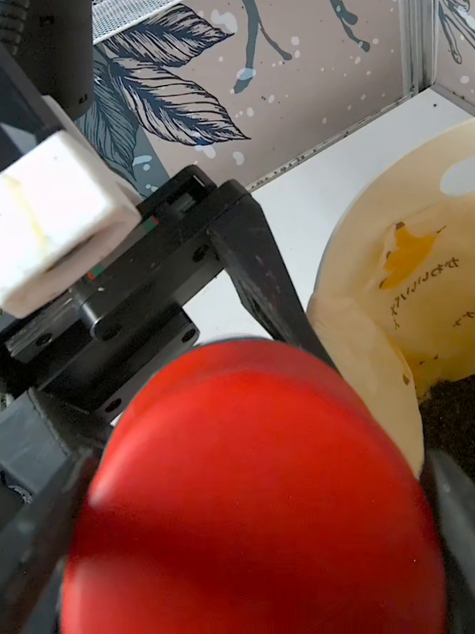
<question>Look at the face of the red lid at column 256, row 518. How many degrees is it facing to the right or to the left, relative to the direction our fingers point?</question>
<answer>to the right by 1°</answer>
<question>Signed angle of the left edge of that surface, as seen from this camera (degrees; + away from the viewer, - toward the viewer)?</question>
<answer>0</answer>
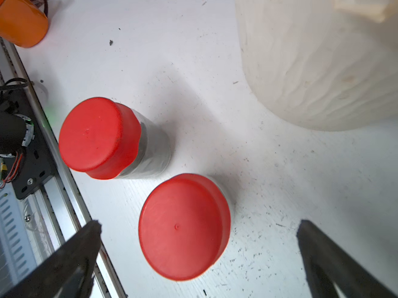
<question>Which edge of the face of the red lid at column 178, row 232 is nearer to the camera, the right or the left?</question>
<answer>the right edge</answer>
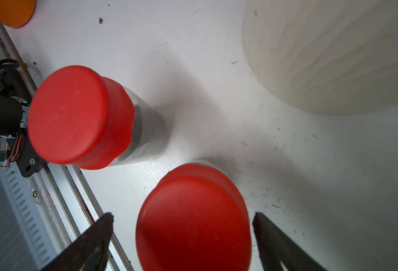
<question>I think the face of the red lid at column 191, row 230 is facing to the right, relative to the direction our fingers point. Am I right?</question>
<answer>nope</answer>
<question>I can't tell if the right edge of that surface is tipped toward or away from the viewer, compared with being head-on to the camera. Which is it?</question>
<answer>toward the viewer</answer>
